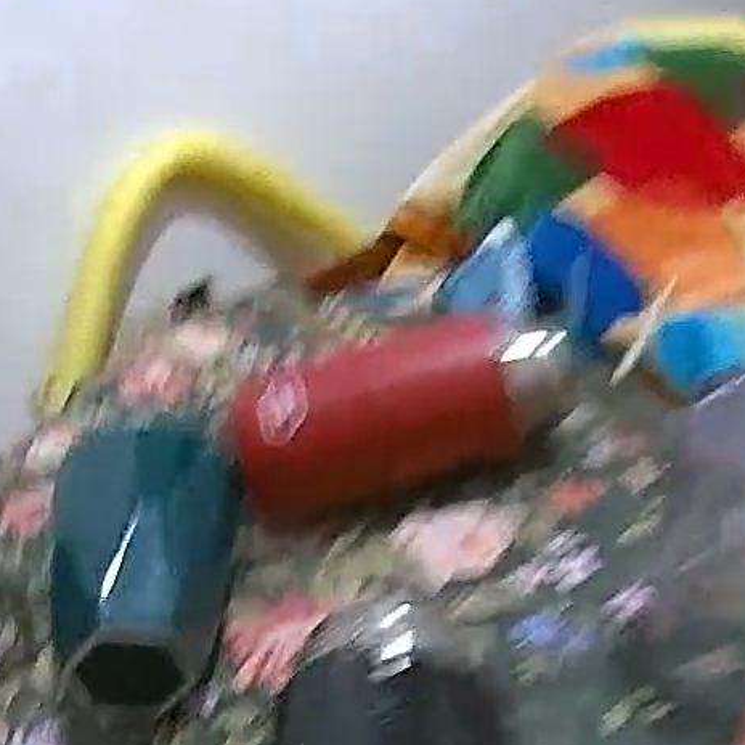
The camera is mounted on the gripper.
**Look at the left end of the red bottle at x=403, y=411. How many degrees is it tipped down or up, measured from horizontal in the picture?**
down by 16 degrees

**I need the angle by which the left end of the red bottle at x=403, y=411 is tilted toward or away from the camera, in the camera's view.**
toward by 4 degrees

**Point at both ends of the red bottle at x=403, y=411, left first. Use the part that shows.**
x=237, y=465 and x=573, y=367

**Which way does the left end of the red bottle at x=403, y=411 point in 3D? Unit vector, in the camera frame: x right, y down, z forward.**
(-0.96, 0.27, -0.04)

